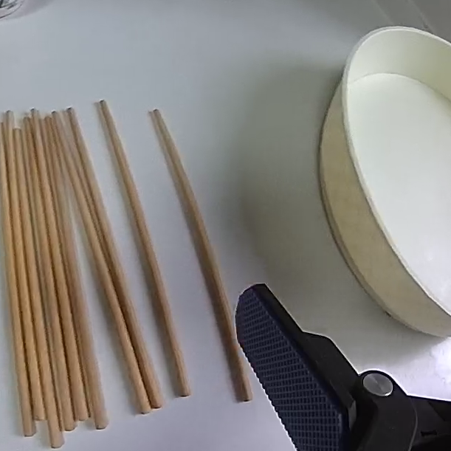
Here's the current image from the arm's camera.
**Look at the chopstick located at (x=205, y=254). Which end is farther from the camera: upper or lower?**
upper

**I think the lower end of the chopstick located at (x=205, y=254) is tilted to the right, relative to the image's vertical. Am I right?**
yes

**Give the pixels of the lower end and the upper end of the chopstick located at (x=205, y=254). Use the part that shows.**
(x=245, y=401) and (x=156, y=109)

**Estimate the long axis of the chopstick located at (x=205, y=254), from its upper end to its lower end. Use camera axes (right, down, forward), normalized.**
(0.33, 0.91, -0.25)

